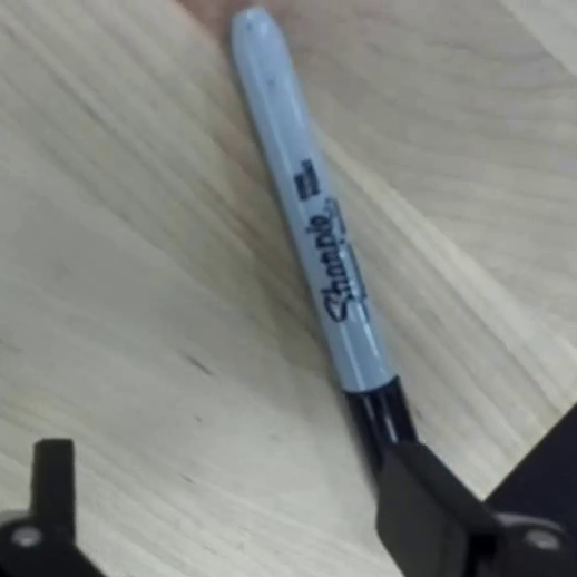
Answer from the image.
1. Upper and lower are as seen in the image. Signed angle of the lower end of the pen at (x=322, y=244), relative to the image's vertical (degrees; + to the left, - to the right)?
-19
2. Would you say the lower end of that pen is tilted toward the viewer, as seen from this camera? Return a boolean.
False
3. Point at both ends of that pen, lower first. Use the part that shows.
(x=397, y=466) and (x=243, y=11)
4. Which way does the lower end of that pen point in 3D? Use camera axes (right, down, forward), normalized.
x=0.33, y=0.92, z=0.21
